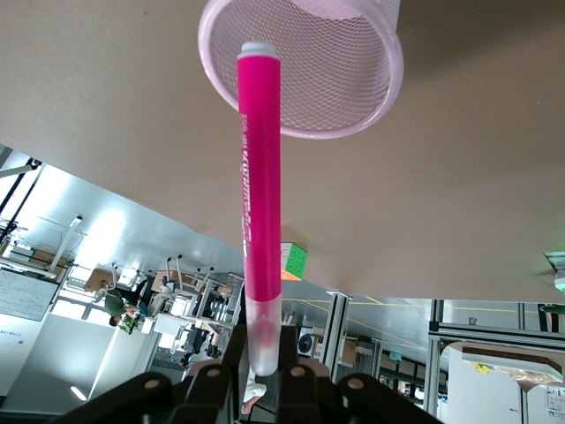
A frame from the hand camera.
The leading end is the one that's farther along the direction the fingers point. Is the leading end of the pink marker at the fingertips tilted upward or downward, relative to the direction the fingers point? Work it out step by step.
Ends: lower (264,376); upper (258,42)
Axis, upper to lower (right, down, forward): (-0.01, 0.93, 0.37)
Fingers: (0.01, -0.08, 1.00)
Result: Down.
